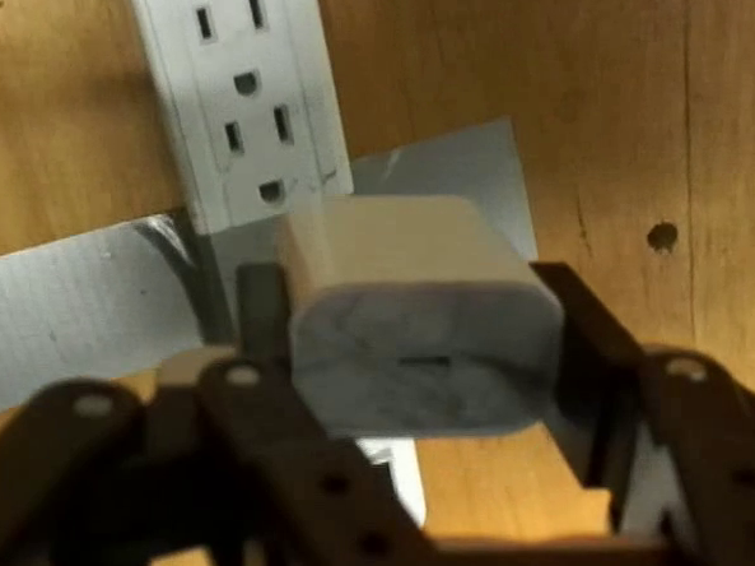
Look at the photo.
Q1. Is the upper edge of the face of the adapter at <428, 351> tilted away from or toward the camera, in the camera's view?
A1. Toward

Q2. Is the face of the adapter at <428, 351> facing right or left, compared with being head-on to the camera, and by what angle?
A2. 11° right

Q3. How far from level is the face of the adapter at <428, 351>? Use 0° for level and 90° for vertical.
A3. 8°

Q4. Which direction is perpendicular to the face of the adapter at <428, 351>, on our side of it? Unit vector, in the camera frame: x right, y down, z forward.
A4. x=0.12, y=0.36, z=-0.92

